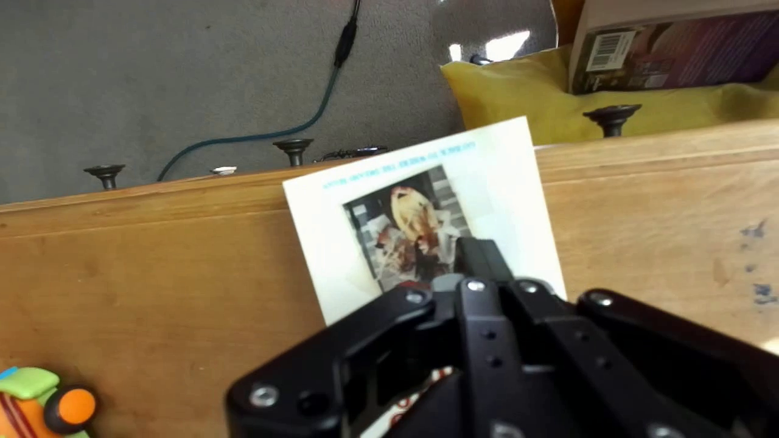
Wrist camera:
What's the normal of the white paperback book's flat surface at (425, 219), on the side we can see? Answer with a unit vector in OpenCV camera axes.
(-0.17, 0.21, -0.96)
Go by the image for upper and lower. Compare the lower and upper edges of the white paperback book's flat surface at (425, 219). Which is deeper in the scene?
Lower
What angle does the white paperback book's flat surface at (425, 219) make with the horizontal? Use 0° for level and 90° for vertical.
6 degrees
